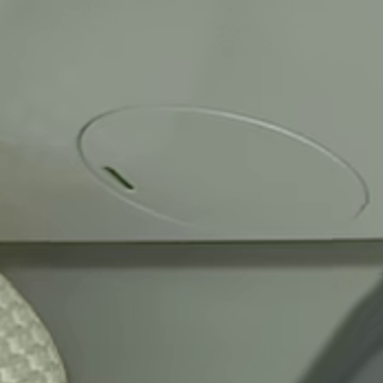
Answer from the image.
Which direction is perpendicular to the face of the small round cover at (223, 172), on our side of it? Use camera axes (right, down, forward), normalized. [-0.27, 0.86, -0.42]
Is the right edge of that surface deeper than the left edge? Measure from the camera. no
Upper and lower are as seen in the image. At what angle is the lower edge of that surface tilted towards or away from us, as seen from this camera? 63° away
